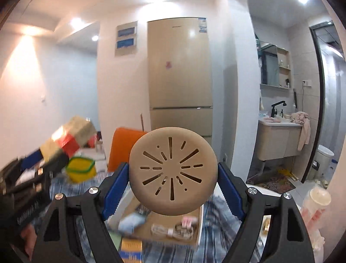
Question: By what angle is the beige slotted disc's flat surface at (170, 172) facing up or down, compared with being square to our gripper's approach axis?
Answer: Up by 43 deg

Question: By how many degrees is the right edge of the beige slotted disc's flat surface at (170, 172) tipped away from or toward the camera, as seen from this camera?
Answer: Toward by 4 deg

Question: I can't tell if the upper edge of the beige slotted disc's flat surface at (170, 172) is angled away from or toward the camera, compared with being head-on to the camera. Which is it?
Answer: Away

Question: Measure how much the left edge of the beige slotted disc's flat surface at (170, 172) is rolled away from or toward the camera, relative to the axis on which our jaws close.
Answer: Away by 3 deg

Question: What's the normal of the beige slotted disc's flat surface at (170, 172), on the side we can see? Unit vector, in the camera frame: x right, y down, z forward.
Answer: [-0.05, -0.44, -0.90]

